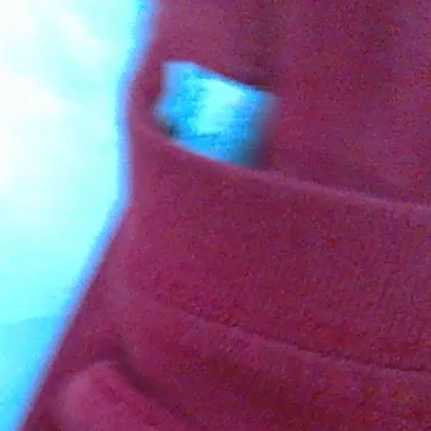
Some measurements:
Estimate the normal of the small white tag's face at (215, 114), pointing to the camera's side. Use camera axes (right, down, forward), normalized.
(0.19, -0.42, -0.89)

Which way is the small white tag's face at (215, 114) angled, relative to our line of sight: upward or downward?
Up.

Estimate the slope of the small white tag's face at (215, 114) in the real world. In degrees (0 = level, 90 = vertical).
5°.

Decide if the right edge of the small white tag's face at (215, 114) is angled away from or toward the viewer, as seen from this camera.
Away.

